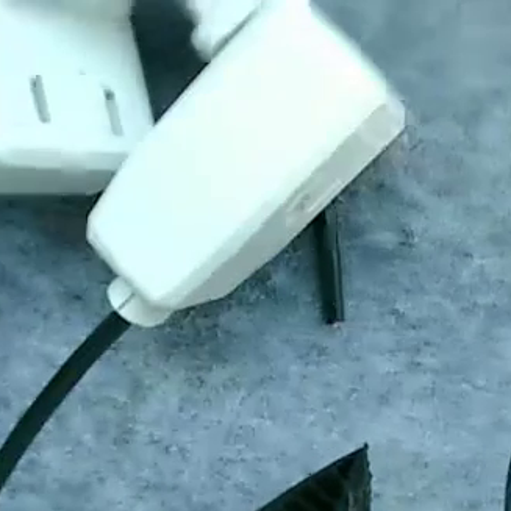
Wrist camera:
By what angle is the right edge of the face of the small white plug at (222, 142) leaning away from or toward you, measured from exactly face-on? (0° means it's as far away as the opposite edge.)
20° toward
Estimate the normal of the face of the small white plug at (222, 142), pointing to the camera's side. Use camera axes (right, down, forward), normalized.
x=-0.30, y=0.14, z=-0.94
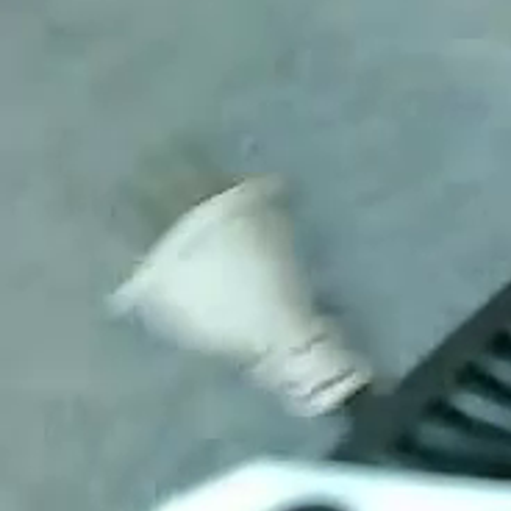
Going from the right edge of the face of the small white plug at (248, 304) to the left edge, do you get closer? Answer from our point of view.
no
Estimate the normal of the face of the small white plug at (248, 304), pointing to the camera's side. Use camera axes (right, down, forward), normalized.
x=-0.63, y=0.32, z=-0.71
